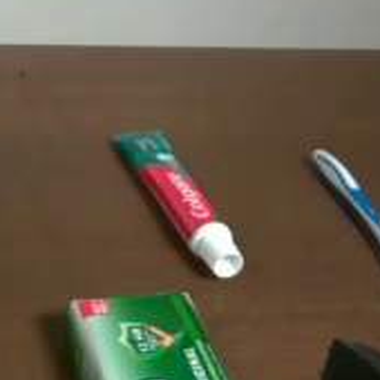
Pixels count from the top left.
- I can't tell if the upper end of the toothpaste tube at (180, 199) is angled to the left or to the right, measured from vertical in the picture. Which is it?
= Left.
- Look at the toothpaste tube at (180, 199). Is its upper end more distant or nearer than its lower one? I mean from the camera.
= More distant.
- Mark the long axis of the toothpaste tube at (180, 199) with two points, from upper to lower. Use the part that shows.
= (130, 126) and (234, 275)
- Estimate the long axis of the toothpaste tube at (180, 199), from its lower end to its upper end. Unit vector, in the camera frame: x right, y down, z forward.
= (-0.36, -0.53, 0.77)
